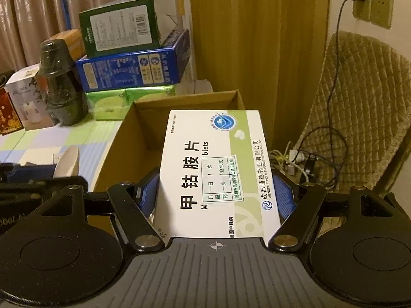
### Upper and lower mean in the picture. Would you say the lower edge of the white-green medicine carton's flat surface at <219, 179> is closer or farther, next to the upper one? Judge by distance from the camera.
Closer

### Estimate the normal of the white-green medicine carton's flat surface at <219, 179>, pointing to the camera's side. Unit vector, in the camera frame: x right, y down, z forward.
(-0.03, -0.57, -0.82)

